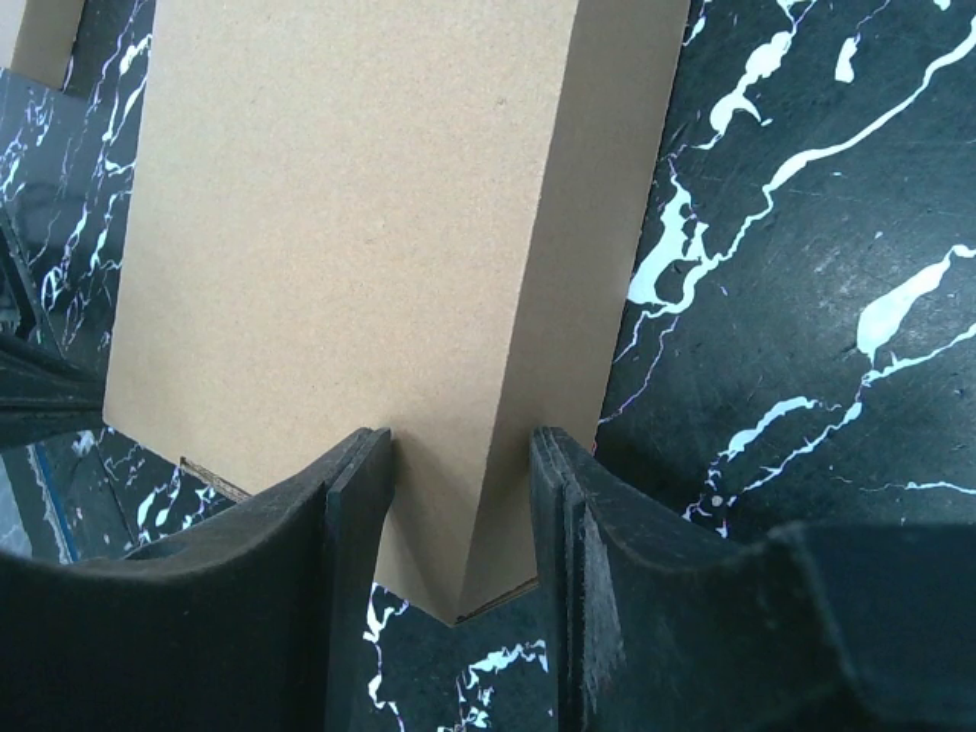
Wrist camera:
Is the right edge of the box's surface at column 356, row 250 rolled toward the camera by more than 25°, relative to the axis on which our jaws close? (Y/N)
Y

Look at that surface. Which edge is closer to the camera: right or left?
Right

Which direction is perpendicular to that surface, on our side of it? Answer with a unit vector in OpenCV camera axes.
x=-0.55, y=-0.02, z=-0.83

